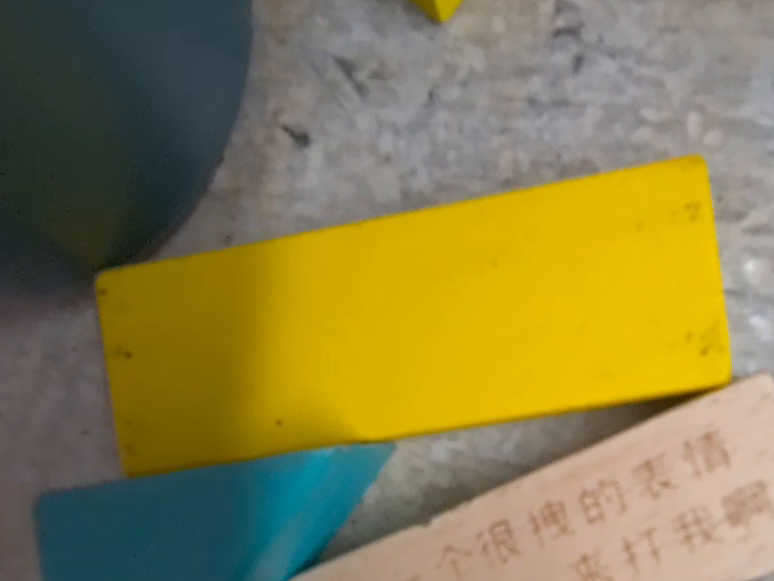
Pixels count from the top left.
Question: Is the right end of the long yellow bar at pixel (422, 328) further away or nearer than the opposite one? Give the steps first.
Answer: Ends: right (720, 266); left (104, 395)
Axis, left to right (right, down, forward): x=0.95, y=-0.21, z=-0.21
Result: nearer

